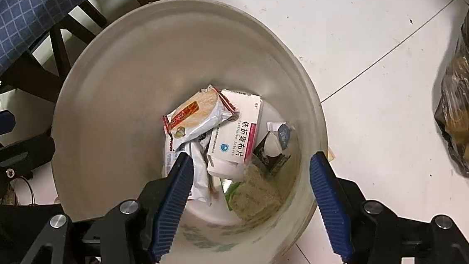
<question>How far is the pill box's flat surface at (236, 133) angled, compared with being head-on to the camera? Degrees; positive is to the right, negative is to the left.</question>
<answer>7</answer>
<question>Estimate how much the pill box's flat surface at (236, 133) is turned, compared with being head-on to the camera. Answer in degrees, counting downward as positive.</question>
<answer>-12</answer>
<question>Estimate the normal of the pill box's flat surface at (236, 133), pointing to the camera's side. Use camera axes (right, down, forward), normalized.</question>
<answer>x=0.11, y=-0.21, z=-0.97</answer>
